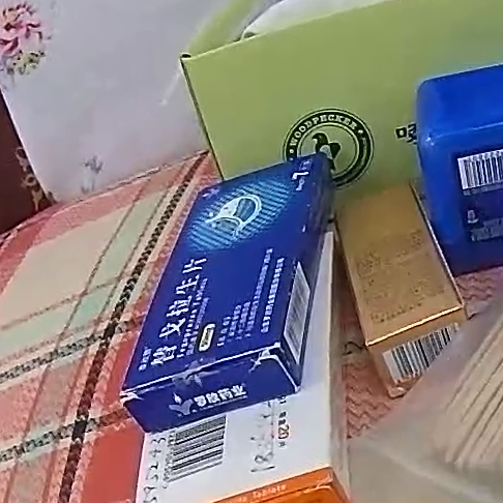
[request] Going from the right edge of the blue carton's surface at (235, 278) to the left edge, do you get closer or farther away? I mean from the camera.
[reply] Farther away.
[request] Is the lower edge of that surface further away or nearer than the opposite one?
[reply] Nearer.
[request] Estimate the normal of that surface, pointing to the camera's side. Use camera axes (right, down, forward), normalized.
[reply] [-0.38, -0.78, -0.49]
